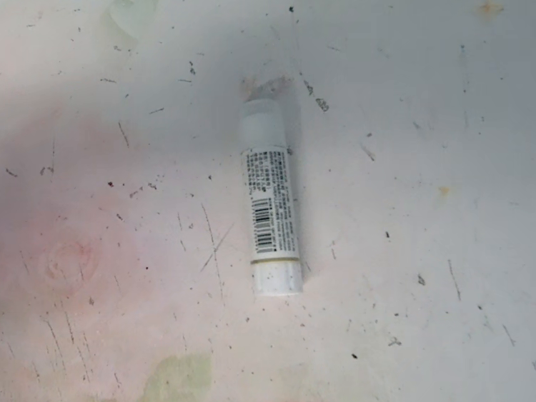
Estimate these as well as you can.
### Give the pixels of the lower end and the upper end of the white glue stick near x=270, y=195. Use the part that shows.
x=280, y=295 and x=260, y=98

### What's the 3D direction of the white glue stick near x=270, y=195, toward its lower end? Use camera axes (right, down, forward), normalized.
(0.09, 0.97, -0.22)

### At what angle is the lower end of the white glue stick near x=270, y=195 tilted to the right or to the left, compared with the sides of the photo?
To the right by 6 deg.

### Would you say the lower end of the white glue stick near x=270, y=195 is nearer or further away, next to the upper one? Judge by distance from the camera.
Nearer.

